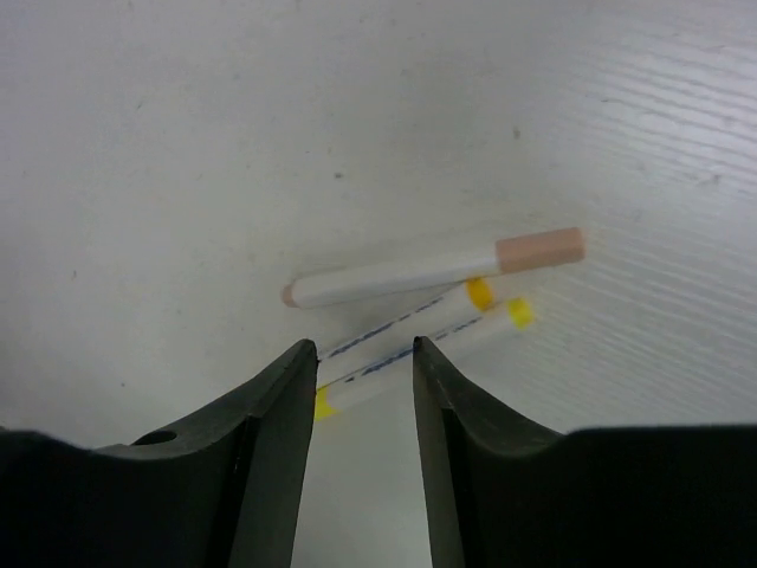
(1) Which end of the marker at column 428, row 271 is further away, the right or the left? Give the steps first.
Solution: Ends: right column 583, row 244; left column 281, row 297
Axis, left to right (right, down, forward): (0.93, -0.16, -0.34)
Result: the left end
